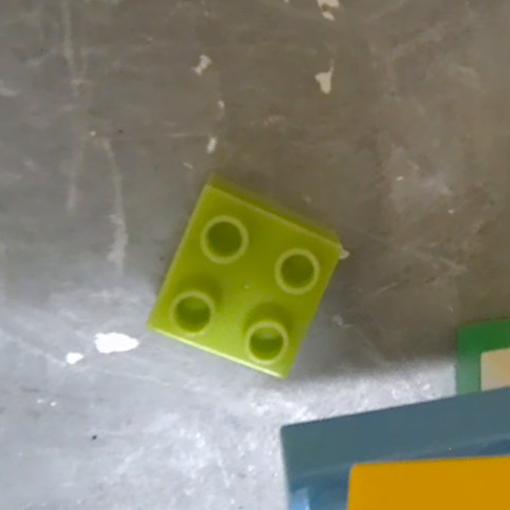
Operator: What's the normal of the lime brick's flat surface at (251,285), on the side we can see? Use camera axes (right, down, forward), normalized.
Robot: [-0.01, 0.18, -0.98]
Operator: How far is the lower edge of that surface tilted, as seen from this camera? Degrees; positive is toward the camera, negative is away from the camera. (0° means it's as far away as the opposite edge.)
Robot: -12
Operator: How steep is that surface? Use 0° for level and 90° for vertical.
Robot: 2°
